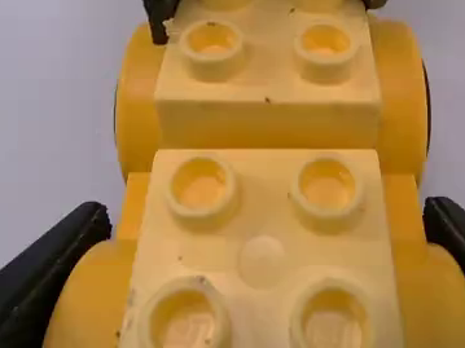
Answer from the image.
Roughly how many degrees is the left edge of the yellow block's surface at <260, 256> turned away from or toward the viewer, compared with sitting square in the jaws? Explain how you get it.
Normal (right, down, forward): [-0.07, -0.50, -0.87]
Line between the fingertips: [1.00, 0.00, -0.08]
Result: 0°
